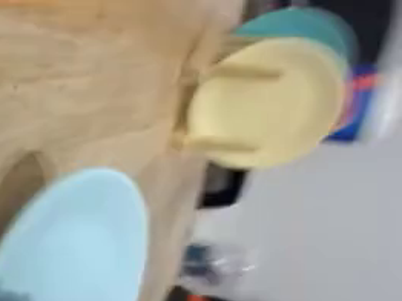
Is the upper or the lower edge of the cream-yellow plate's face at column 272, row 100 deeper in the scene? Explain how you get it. Normal (right, down, forward): (0.01, 0.45, -0.89)
Result: the lower edge
